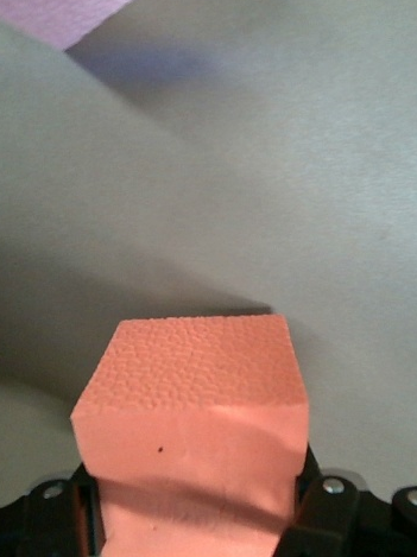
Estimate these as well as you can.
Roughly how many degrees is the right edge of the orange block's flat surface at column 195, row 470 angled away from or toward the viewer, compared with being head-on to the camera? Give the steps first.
Normal (right, down, forward): [-0.05, 0.32, -0.94]
Result: toward by 5 degrees
